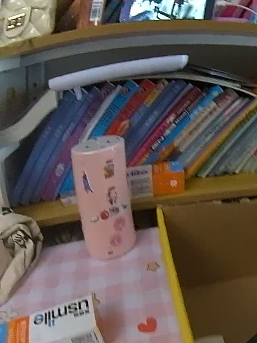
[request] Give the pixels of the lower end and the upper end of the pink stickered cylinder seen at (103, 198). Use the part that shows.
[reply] (114, 258) and (98, 137)
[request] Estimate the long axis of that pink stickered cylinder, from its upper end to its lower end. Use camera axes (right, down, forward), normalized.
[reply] [0.10, 0.95, 0.31]
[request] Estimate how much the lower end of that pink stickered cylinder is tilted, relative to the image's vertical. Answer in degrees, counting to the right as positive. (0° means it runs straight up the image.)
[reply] 7
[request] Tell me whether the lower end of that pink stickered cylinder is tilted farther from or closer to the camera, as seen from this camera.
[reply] farther
